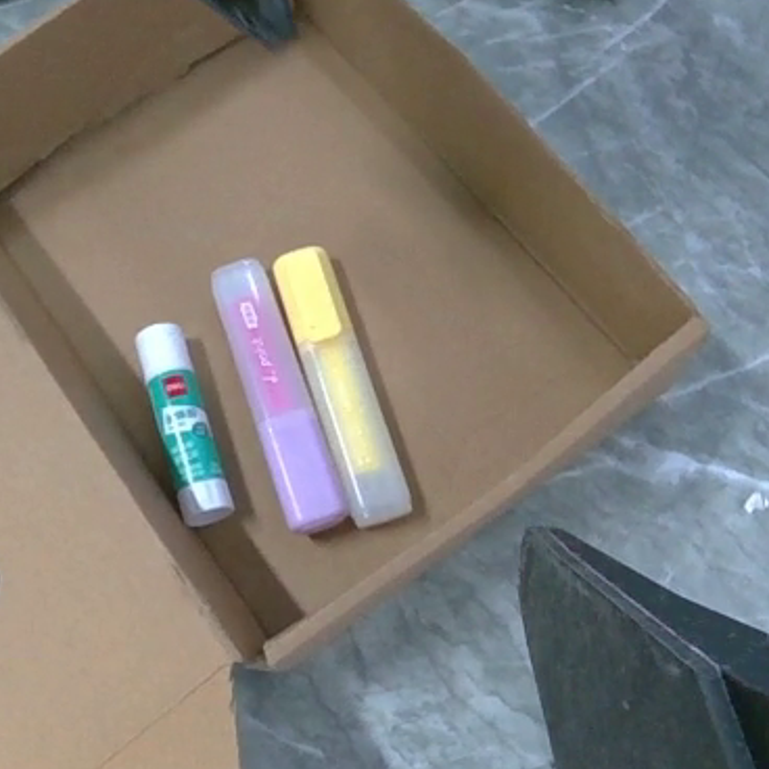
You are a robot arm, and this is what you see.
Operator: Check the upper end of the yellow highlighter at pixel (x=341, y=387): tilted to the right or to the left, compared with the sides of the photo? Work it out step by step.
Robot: Ends: upper (x=295, y=251); lower (x=386, y=523)
Result: left
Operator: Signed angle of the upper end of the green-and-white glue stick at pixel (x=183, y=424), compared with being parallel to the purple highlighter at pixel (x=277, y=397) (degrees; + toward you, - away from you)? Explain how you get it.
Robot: Ends: upper (x=153, y=323); lower (x=213, y=524)
Axis, lower to upper (right, down, forward): (-0.34, -0.88, 0.34)
Other ends: upper (x=231, y=263); lower (x=323, y=530)
Other axis, lower to upper: (-0.34, -0.86, 0.37)
Result: 2
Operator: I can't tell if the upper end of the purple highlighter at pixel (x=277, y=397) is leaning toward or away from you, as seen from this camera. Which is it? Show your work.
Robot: Ends: upper (x=231, y=263); lower (x=323, y=530)
Axis, lower to upper (right, down, forward): (-0.34, -0.86, 0.37)
Result: away
